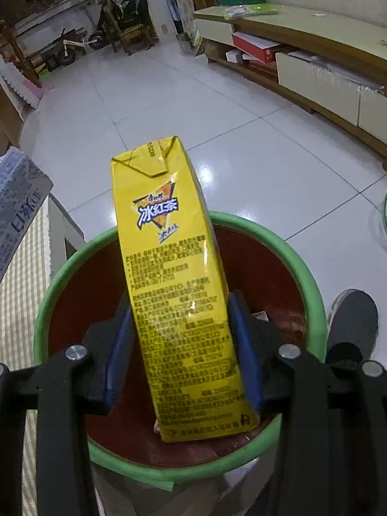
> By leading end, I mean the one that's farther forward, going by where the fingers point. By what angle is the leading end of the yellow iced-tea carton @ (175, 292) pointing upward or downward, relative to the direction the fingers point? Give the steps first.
Ends: upper (146, 141); lower (208, 440)
Axis, lower to upper (right, down, forward): (-0.22, -0.95, 0.23)
Fingers: (-0.04, -0.36, 0.93)
Result: Upward by 55 degrees
